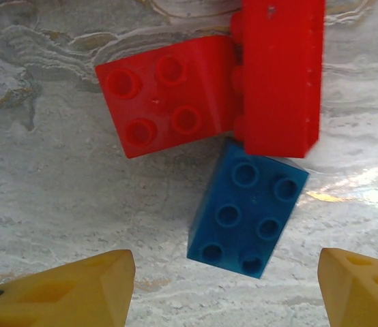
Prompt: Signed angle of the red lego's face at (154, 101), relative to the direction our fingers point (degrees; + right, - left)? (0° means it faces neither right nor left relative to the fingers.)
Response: 6

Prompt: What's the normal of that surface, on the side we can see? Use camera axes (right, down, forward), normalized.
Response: x=-0.03, y=0.27, z=-0.96

